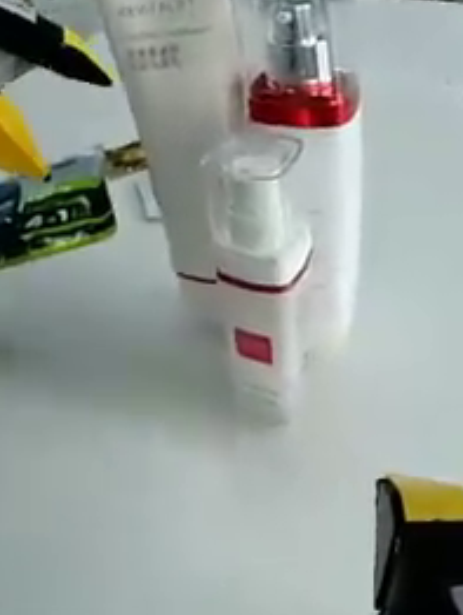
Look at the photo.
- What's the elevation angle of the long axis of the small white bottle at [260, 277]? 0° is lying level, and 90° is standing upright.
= 85°
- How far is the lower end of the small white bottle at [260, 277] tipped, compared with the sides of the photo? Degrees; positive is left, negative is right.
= -6
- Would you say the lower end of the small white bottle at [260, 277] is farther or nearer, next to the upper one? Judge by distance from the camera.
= farther
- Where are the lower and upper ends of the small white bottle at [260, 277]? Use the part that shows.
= [271, 422] and [240, 133]
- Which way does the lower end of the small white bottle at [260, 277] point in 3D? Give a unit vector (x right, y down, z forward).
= (0.11, 0.77, 0.63)
